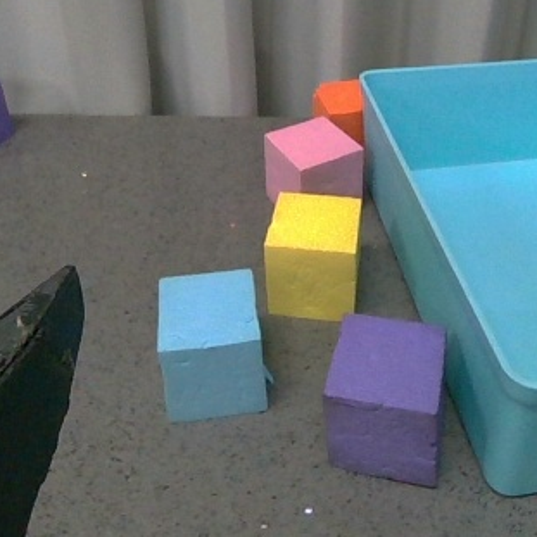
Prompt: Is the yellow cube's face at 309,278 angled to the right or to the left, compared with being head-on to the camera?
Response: left

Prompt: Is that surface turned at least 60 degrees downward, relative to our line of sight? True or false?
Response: false

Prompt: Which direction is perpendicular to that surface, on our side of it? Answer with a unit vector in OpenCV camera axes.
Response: x=-0.22, y=0.69, z=-0.69

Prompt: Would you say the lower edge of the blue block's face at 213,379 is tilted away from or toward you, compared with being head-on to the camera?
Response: away

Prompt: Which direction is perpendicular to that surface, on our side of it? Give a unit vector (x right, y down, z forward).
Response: x=0.11, y=0.65, z=-0.75

